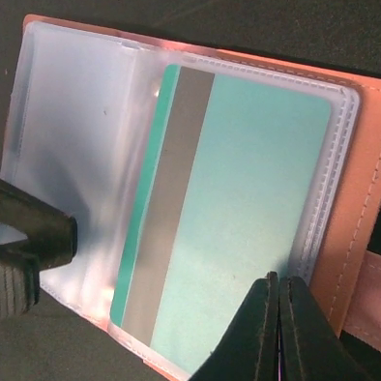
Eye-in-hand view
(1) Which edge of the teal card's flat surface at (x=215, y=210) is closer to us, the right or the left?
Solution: Right.
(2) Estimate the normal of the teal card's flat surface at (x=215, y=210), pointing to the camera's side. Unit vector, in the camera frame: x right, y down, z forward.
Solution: (-0.61, 0.05, -0.79)
